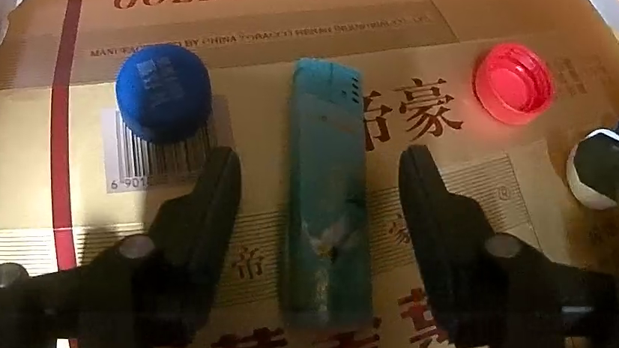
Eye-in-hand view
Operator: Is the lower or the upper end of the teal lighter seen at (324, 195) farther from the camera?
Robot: The upper end
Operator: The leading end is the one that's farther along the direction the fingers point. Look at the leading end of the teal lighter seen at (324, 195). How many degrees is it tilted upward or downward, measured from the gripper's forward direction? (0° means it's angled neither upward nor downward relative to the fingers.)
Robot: Upward by 41°
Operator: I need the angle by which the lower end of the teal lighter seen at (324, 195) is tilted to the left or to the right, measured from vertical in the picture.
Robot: 0°
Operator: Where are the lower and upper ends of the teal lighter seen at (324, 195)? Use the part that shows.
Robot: (325, 330) and (323, 58)
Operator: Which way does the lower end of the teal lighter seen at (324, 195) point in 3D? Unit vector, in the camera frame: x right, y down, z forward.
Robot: (-0.01, 0.96, -0.30)
